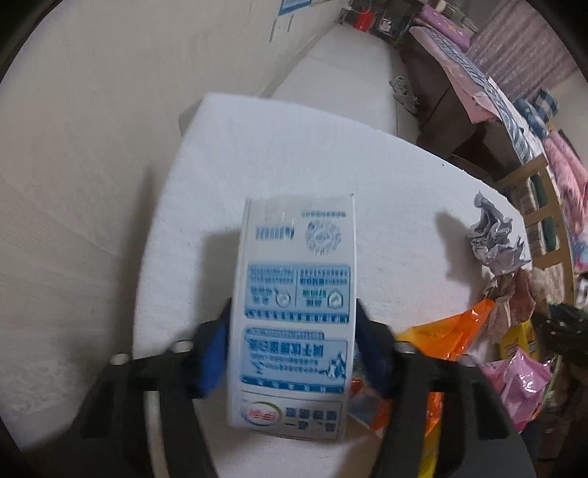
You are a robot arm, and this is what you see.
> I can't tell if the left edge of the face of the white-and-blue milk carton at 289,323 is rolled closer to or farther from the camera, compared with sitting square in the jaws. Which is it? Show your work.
Normal (right, down, forward): [-0.14, -0.34, -0.93]
Line between the fingertips: [1.00, 0.01, 0.01]
Result: Farther from the camera.
